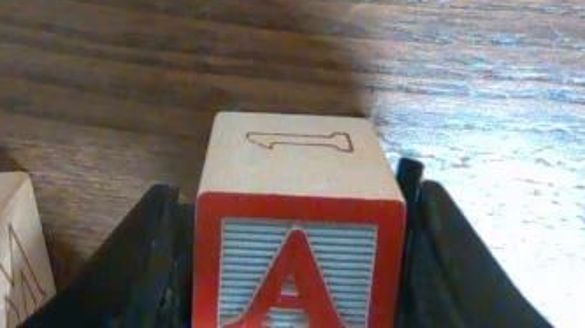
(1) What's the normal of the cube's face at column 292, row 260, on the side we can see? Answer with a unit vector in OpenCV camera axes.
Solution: [0.01, 0.42, -0.91]
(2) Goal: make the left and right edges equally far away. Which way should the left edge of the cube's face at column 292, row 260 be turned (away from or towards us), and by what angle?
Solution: turn it away from us by 1 degree
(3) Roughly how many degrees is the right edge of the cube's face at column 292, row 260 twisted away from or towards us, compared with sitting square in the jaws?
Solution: towards by 2 degrees
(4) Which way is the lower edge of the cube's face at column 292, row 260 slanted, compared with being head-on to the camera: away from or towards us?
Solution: away
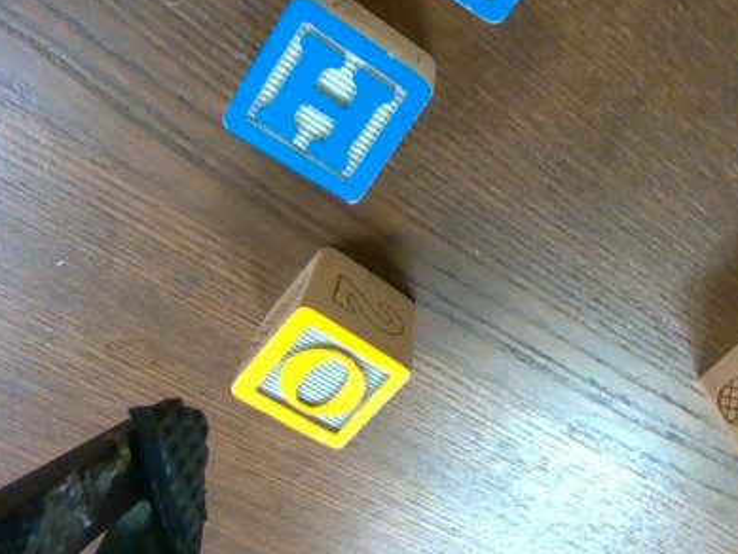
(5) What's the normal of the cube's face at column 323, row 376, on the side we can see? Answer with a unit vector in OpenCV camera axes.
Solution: [-0.10, 0.48, -0.87]
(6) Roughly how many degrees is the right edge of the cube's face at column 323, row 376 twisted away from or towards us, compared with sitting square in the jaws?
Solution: away by 6 degrees
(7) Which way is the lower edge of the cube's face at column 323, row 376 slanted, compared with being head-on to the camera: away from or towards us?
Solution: away
